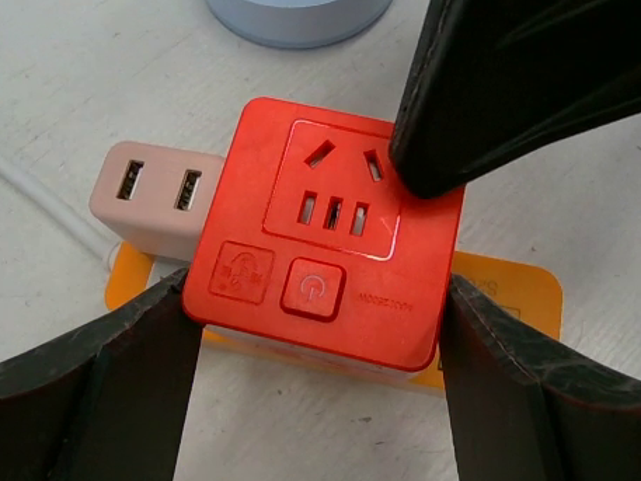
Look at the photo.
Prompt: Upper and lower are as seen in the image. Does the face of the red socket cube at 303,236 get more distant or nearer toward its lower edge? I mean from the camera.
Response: Nearer

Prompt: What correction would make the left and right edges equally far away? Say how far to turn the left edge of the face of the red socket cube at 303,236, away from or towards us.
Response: Turn it 5 degrees towards us

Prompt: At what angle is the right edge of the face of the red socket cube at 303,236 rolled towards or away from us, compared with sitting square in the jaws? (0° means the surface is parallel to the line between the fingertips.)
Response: 0 degrees

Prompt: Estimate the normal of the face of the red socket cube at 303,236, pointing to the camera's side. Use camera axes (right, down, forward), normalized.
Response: x=-0.05, y=-0.28, z=-0.96

